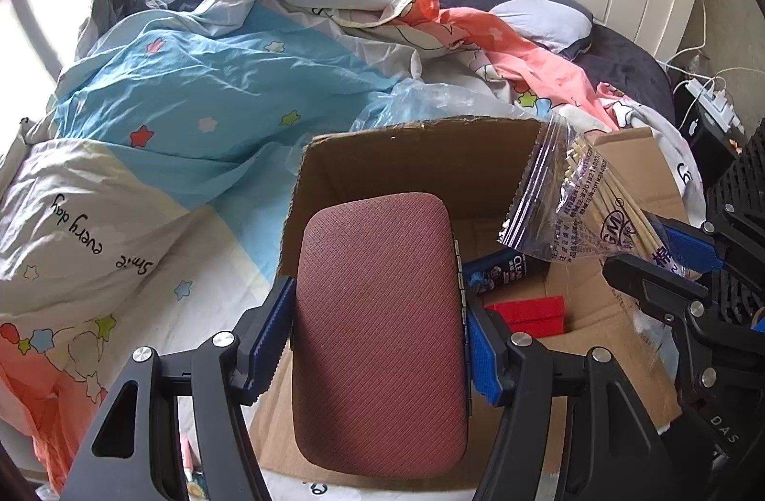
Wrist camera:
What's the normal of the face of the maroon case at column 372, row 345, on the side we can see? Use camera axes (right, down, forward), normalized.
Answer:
x=-0.25, y=-0.34, z=-0.91
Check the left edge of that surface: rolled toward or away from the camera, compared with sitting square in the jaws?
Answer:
away from the camera
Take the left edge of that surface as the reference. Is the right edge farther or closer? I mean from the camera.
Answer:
closer
